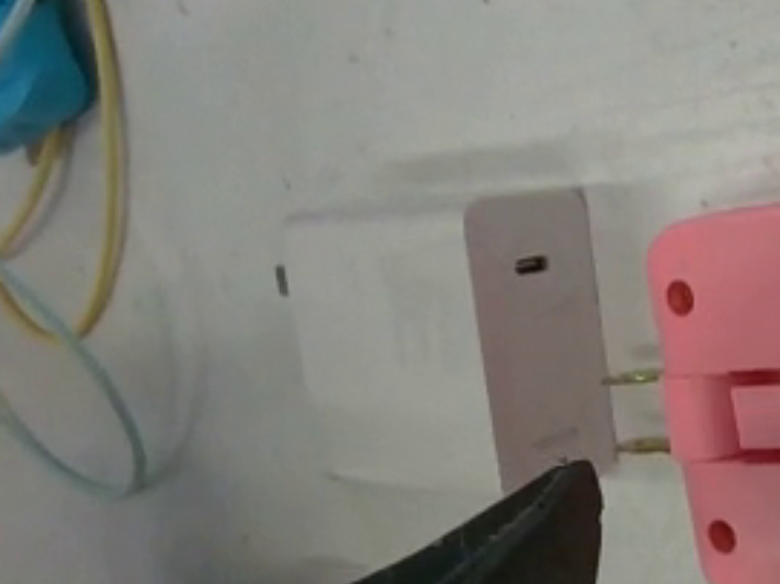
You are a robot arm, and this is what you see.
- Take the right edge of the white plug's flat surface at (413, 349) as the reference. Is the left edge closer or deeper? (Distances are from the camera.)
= deeper
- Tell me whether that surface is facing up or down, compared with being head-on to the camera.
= down
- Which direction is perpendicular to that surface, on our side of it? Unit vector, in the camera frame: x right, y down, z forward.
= x=-0.81, y=0.16, z=-0.57
